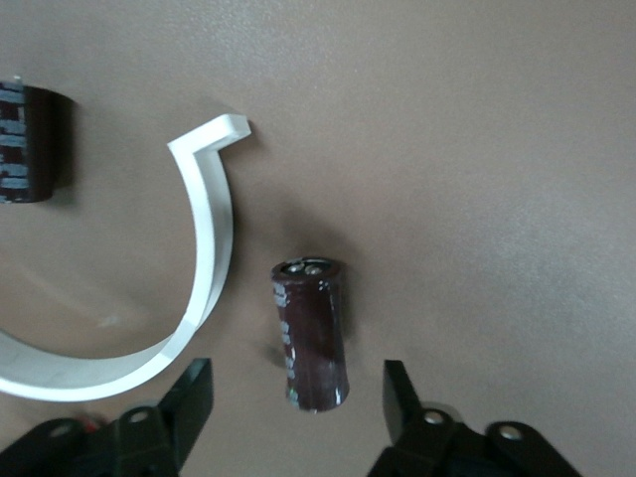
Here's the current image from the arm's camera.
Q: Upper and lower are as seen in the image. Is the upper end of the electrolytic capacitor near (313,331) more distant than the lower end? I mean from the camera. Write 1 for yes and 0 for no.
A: 0
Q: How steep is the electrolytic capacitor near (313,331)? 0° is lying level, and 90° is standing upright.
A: 0°.
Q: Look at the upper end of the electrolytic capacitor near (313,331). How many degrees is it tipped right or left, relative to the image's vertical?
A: 4° left.
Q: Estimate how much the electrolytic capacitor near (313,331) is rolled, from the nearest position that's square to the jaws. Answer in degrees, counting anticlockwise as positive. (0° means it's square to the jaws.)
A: 2
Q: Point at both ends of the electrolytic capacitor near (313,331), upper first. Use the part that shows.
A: (308,257) and (319,412)
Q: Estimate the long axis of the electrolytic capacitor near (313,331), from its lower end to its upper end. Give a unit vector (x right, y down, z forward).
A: (-0.06, -0.97, -0.25)
